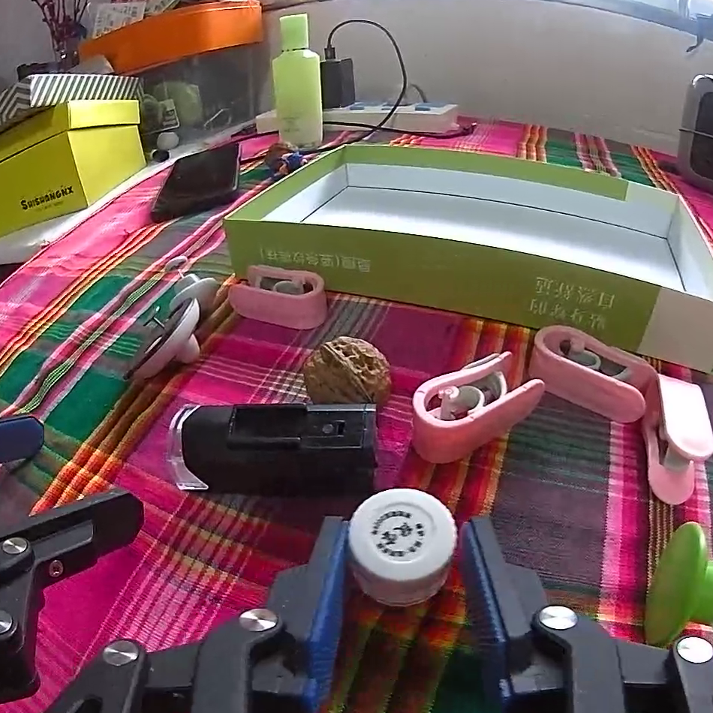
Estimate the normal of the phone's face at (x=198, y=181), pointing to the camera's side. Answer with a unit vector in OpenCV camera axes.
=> (-0.09, -0.72, -0.68)
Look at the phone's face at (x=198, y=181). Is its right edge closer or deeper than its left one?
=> closer
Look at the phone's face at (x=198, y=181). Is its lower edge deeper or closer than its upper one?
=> closer
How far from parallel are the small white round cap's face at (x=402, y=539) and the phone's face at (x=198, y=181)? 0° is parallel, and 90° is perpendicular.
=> 3°
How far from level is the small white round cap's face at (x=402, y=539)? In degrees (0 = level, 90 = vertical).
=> 5°
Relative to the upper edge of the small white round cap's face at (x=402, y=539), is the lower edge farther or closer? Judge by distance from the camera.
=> closer
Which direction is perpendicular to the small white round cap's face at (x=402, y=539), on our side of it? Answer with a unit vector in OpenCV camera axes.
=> (-0.13, -0.70, -0.70)
